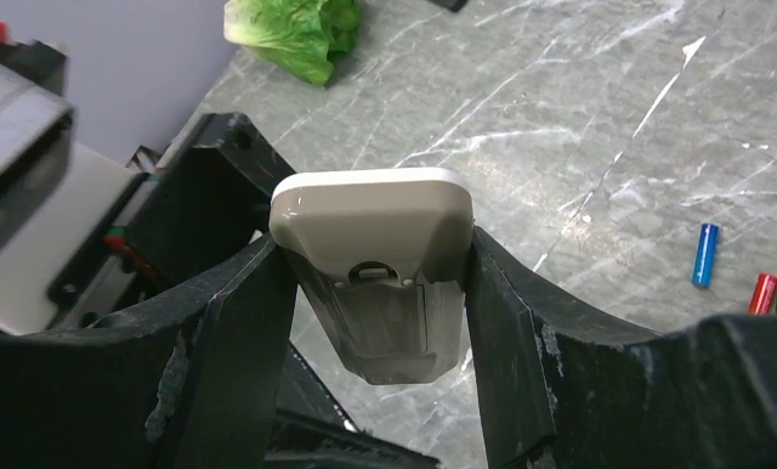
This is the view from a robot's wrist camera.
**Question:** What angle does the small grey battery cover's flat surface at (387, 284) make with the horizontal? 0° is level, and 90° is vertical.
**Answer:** 70 degrees

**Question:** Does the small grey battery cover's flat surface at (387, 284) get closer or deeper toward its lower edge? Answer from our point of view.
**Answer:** deeper

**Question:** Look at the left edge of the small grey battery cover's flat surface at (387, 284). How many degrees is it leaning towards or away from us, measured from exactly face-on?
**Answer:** 0 degrees

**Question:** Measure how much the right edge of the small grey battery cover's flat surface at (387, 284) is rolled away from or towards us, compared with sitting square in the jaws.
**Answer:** 1 degree away from us

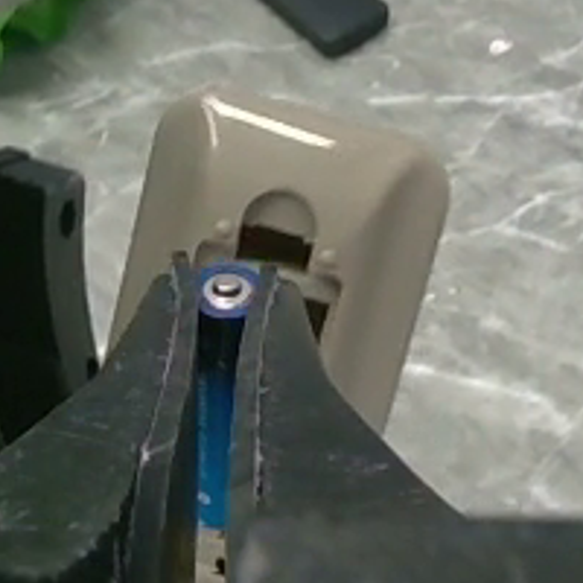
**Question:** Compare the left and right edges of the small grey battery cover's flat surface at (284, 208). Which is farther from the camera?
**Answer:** the left edge

